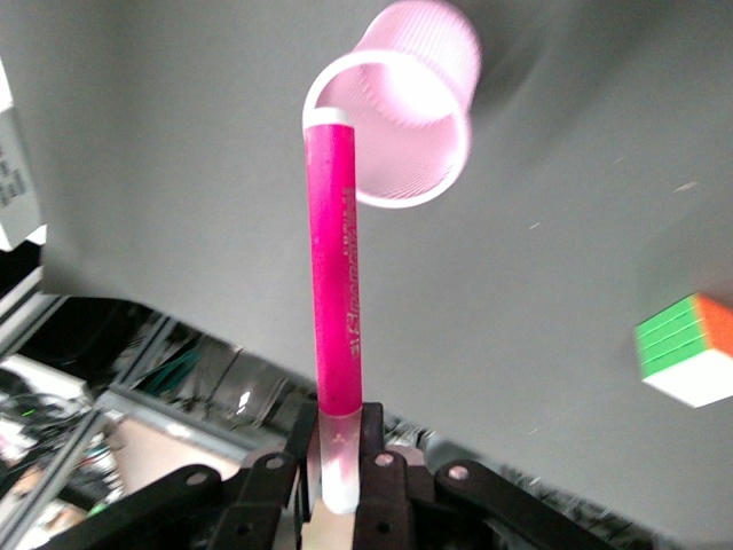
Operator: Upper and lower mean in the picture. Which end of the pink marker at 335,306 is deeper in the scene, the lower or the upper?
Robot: Lower.
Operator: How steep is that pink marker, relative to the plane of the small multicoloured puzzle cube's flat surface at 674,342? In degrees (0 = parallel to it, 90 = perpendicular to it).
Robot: 28 deg.
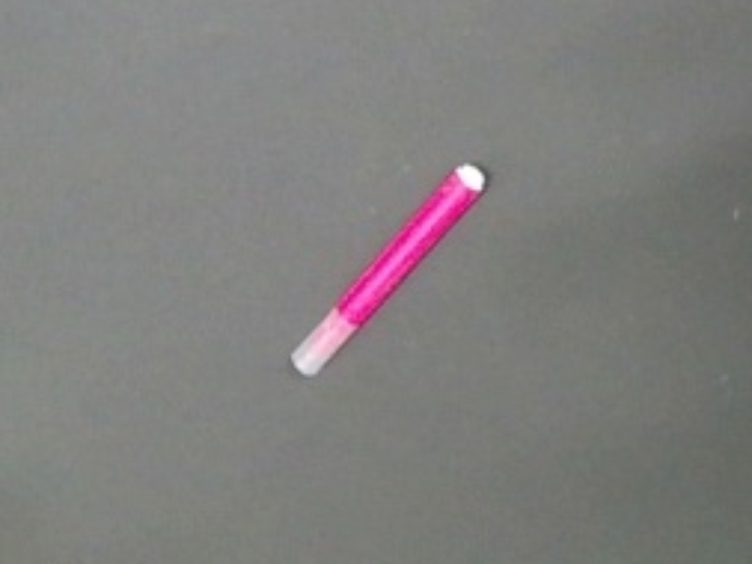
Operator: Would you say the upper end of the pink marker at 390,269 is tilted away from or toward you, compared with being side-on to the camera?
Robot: Toward.
